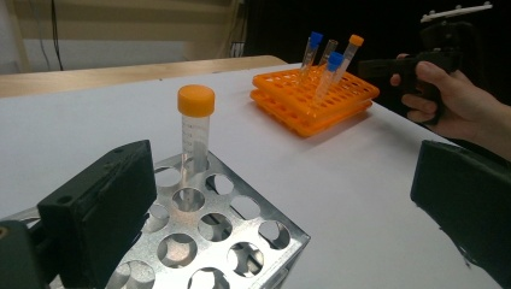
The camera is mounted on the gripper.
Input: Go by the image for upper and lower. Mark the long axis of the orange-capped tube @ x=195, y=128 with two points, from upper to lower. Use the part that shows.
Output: x=198, y=85 and x=193, y=171
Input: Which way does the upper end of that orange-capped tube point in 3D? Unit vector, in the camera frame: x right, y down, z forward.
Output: x=0.18, y=-0.81, z=-0.56
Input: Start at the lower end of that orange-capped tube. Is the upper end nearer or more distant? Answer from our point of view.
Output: Nearer
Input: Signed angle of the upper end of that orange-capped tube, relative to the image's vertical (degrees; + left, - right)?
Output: -3
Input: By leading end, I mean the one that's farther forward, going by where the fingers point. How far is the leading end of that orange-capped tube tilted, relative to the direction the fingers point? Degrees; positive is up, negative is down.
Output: -73
